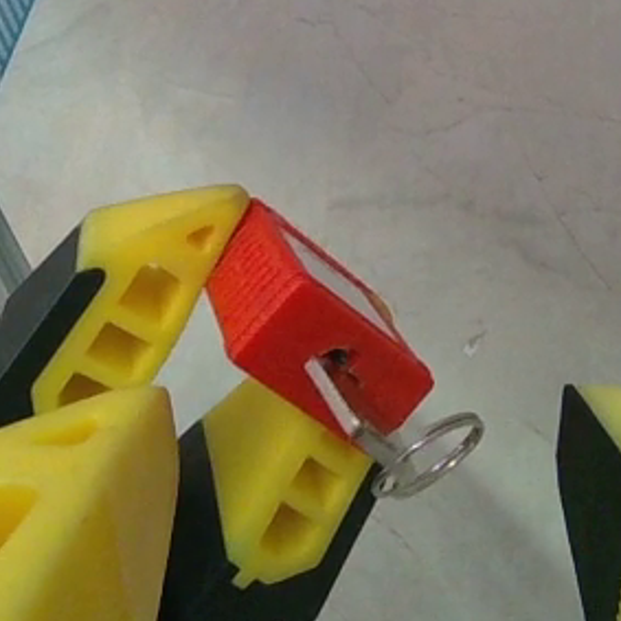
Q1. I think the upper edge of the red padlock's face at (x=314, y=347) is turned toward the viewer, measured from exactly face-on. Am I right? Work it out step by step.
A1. Normal (right, down, forward): [0.26, 0.46, -0.85]
Result: yes

